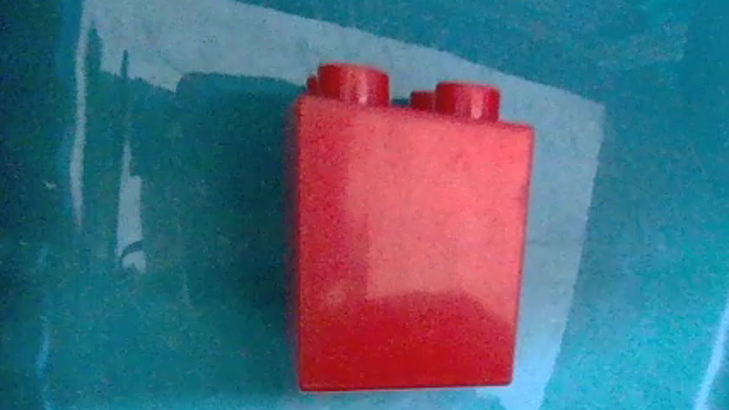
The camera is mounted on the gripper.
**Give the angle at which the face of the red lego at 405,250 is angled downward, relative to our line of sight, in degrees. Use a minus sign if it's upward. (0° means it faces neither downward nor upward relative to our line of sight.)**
6

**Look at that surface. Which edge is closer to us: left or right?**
The left edge.

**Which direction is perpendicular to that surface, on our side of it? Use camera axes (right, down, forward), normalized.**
x=0.15, y=0.05, z=-0.99

